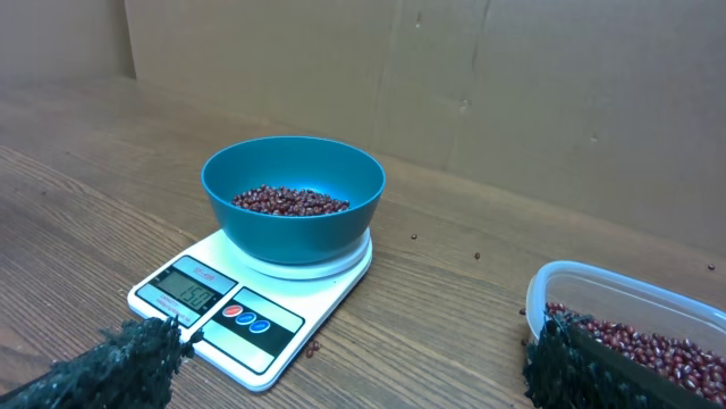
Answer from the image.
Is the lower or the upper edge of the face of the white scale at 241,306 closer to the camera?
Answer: The lower edge
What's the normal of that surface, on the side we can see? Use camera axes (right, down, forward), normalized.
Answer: (0.06, -0.81, -0.59)
